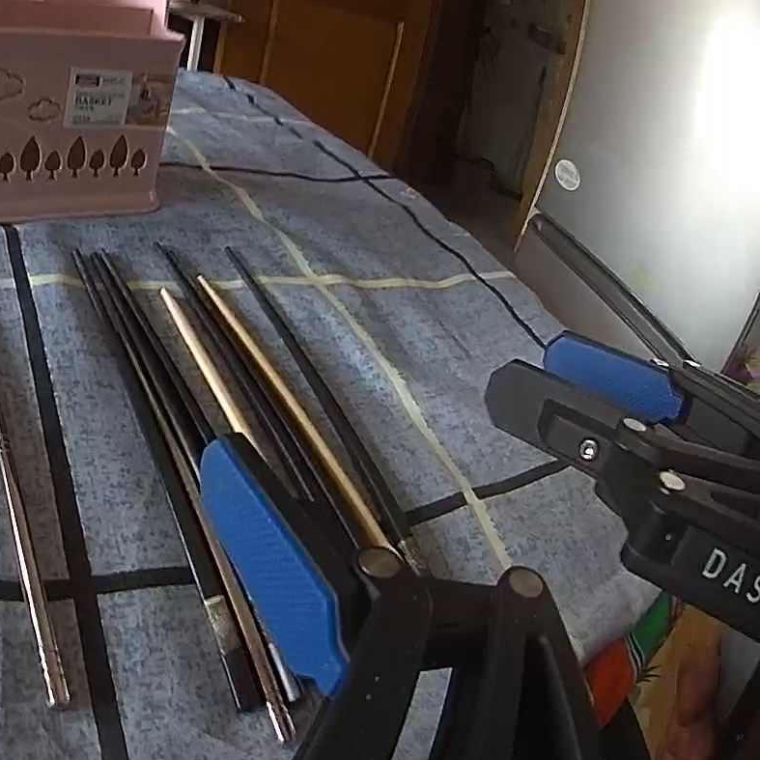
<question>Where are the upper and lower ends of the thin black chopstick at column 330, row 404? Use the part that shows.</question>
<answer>column 228, row 246 and column 417, row 568</answer>
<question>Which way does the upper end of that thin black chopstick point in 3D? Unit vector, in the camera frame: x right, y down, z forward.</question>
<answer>x=-0.52, y=-0.68, z=0.52</answer>
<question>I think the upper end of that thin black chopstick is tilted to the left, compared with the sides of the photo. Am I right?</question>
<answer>Yes</answer>
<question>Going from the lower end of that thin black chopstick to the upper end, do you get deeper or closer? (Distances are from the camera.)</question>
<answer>Deeper</answer>
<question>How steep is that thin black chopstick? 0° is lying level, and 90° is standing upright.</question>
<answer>0°</answer>
